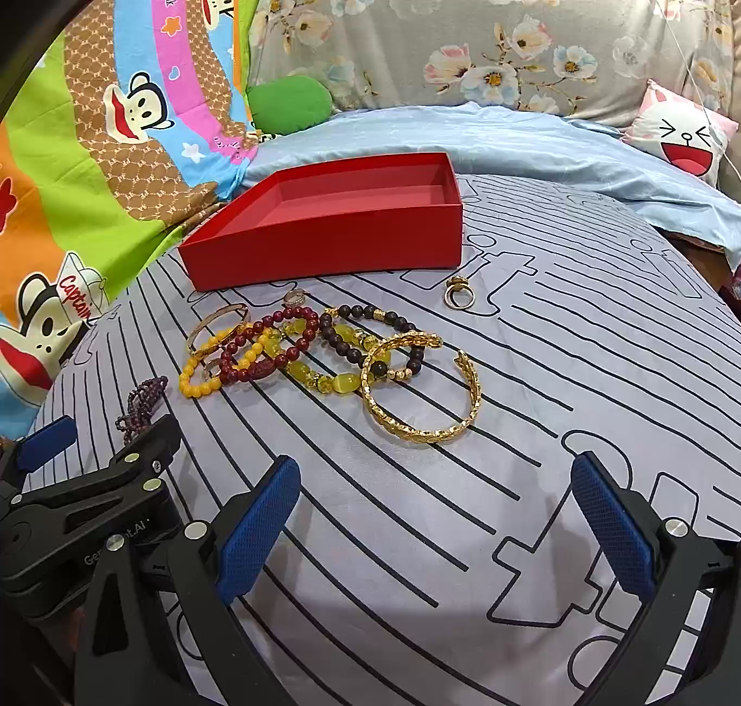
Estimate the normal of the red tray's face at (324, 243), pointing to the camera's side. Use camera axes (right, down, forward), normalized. [-0.11, 0.73, -0.68]
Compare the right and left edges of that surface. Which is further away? the left edge
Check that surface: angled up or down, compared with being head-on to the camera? down
